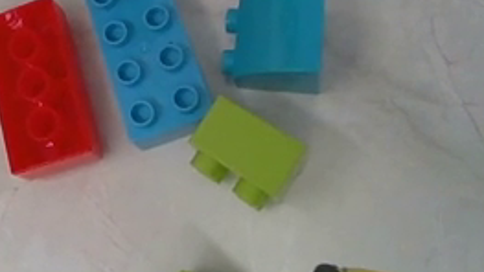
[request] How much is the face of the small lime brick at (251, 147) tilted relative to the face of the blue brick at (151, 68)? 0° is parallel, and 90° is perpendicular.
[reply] 0°.
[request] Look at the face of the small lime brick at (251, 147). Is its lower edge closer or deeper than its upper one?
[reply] Closer.
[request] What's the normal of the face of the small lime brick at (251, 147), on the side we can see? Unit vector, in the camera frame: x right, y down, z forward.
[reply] x=-0.08, y=-0.18, z=-0.98
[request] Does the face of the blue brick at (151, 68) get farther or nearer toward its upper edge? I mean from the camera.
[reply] Farther.
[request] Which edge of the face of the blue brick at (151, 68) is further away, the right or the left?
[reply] Left.
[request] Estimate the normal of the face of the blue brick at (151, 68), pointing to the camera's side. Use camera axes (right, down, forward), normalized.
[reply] x=-0.08, y=-0.18, z=-0.98
